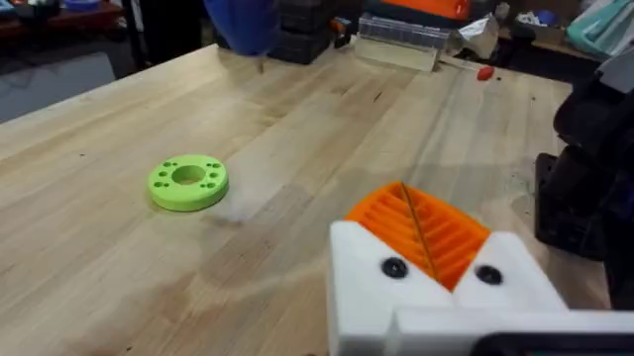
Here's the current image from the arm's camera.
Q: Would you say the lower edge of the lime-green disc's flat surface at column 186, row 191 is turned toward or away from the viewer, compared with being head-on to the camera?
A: Toward the viewer.
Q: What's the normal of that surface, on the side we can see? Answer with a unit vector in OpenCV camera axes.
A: [0.08, -0.78, -0.62]
